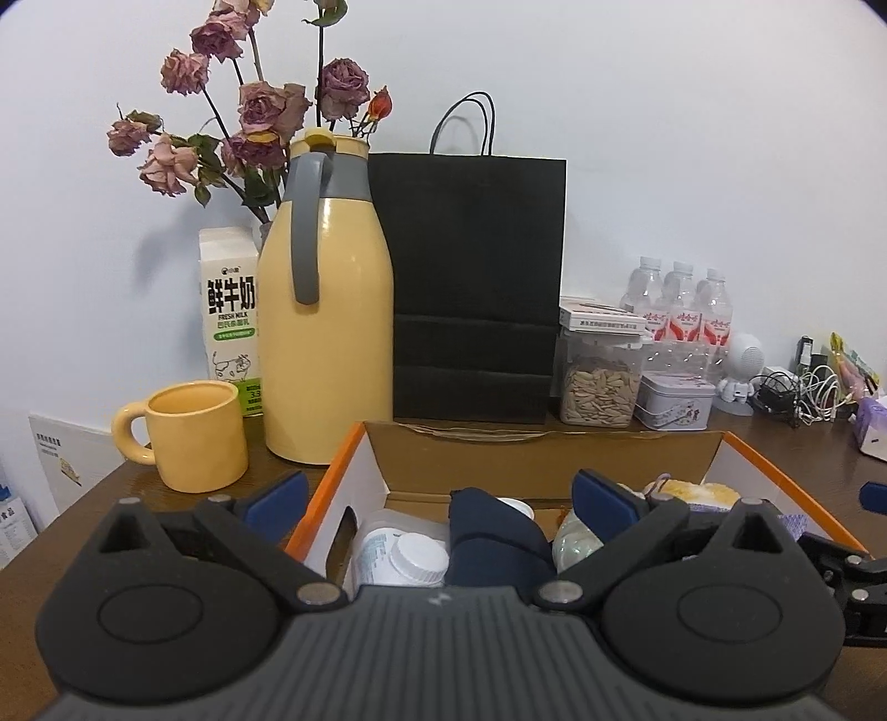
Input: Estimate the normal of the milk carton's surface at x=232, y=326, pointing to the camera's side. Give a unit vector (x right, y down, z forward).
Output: x=0.54, y=0.21, z=-0.82
